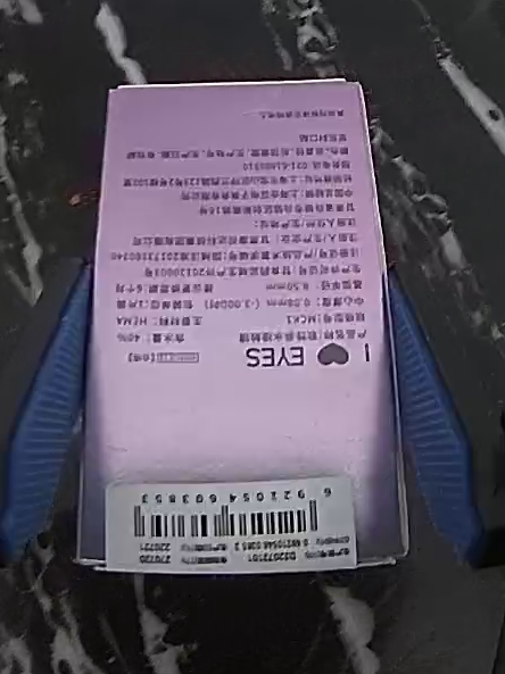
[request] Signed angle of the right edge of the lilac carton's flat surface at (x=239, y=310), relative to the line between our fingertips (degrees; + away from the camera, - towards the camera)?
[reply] -1
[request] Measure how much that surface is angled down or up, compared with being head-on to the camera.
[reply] 17 degrees up
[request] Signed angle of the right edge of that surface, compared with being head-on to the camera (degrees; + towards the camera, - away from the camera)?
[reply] 0
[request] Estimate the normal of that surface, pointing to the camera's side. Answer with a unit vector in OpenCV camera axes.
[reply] x=0.02, y=-0.26, z=-0.96
